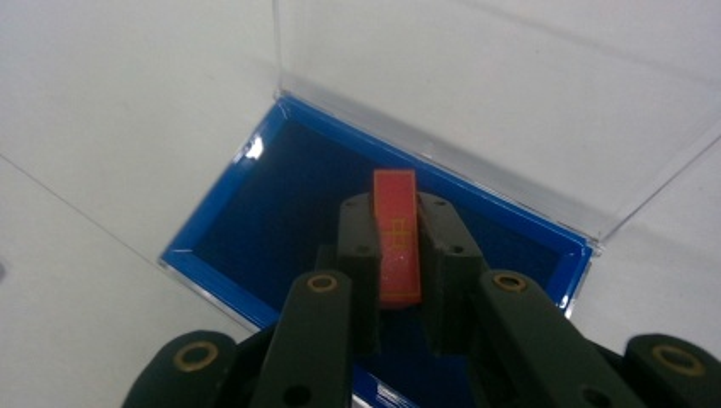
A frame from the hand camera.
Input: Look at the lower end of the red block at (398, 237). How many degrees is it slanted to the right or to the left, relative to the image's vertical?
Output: 3° right
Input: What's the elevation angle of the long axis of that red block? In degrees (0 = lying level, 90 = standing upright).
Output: 4°
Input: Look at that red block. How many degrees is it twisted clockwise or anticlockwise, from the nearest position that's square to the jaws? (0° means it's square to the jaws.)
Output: 1° anticlockwise
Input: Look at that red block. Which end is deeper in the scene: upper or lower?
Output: Upper
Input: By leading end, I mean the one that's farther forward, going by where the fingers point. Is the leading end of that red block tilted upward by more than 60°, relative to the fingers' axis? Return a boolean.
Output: False
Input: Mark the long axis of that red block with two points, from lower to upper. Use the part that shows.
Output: (401, 308) and (394, 169)
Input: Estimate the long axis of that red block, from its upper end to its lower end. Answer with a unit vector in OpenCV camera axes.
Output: x=0.01, y=0.92, z=-0.39
